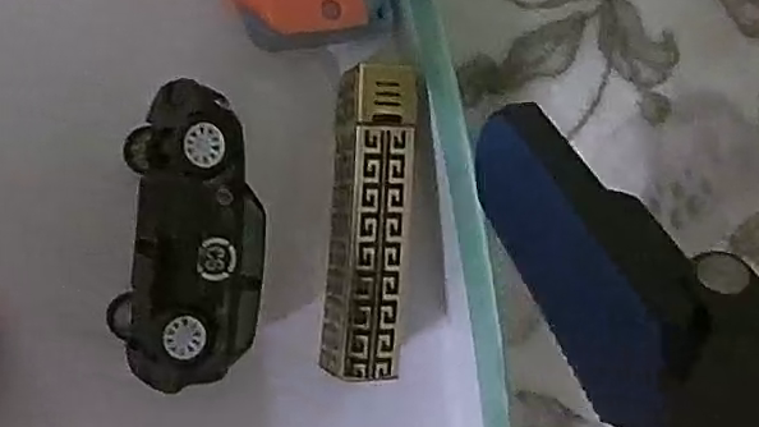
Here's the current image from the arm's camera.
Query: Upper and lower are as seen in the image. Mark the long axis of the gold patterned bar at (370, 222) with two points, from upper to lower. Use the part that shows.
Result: (379, 61) and (353, 382)
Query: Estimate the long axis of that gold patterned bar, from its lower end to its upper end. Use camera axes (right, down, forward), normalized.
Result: [0.05, -1.00, 0.00]
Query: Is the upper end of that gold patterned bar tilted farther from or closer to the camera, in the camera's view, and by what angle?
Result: closer by 1 degree
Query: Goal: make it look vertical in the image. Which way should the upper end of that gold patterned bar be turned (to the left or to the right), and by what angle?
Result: turn it left by 5 degrees
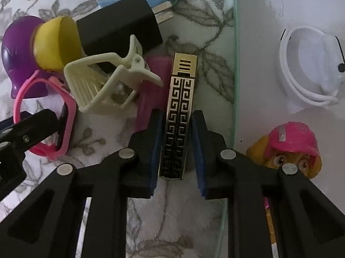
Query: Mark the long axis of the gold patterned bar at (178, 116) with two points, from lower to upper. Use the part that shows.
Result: (170, 179) and (186, 53)
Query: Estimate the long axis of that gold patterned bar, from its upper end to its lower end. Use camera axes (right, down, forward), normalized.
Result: [-0.12, 0.99, 0.11]
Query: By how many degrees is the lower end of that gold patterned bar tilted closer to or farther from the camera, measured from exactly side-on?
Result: farther by 3 degrees
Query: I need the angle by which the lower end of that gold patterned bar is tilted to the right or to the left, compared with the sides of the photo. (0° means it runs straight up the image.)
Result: left by 7 degrees
